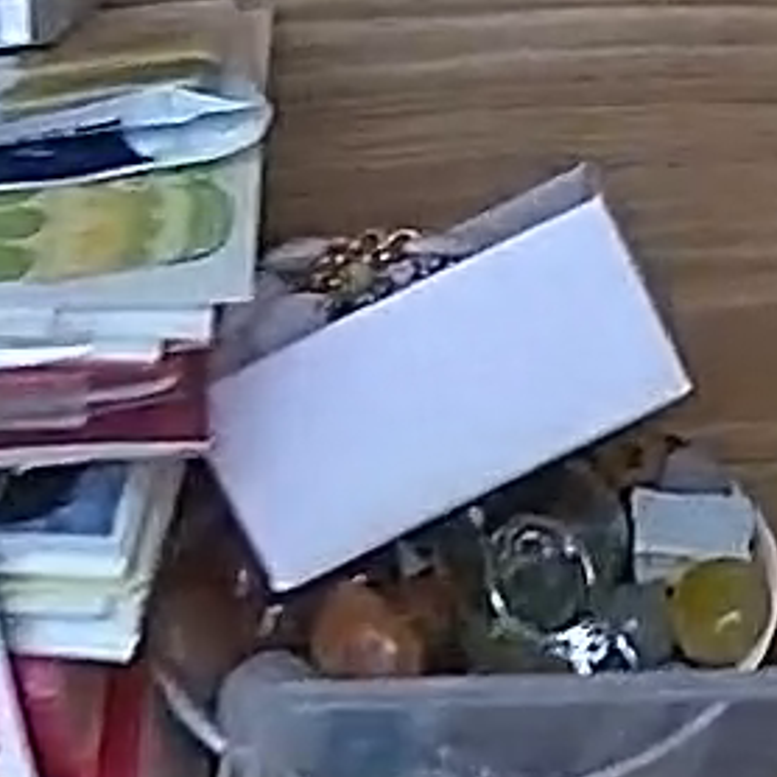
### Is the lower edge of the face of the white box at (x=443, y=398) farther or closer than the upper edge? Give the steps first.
Normal (right, down, forward): (-0.08, 0.24, -0.97)
Result: Farther.

